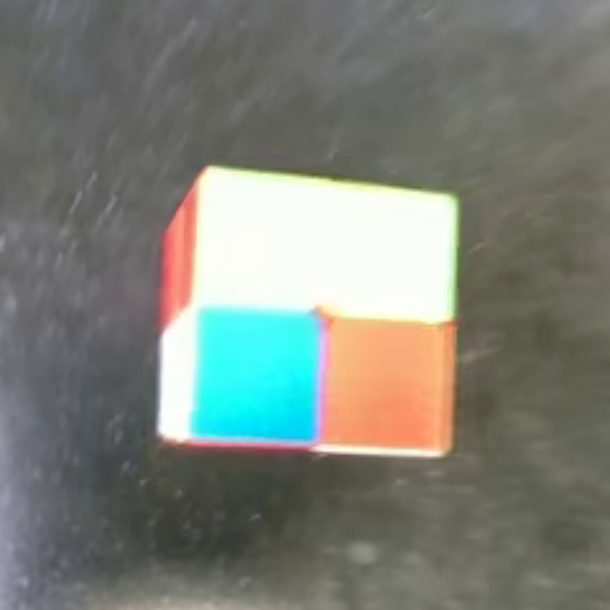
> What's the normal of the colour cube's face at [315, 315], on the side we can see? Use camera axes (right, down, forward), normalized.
x=0.25, y=-0.12, z=-0.96
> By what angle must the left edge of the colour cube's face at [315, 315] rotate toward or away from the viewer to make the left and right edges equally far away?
Turn it 15° away from the viewer
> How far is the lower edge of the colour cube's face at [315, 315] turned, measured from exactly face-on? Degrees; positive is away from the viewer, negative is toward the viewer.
-6
